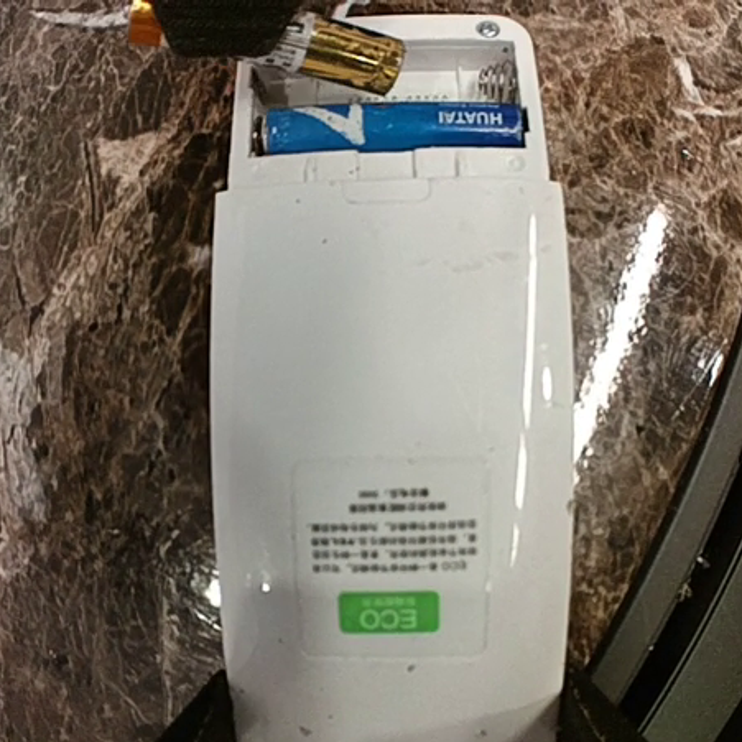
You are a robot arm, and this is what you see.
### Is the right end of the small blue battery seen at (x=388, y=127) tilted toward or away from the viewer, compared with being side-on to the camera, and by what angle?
2° toward

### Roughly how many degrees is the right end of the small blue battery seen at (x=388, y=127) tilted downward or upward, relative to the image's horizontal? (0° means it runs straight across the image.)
2° up

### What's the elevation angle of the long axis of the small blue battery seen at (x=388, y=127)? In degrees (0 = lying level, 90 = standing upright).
0°

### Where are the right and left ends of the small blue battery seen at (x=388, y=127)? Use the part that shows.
(x=524, y=127) and (x=253, y=136)

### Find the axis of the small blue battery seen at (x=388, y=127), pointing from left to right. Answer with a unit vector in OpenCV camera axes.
x=1.00, y=-0.01, z=-0.08

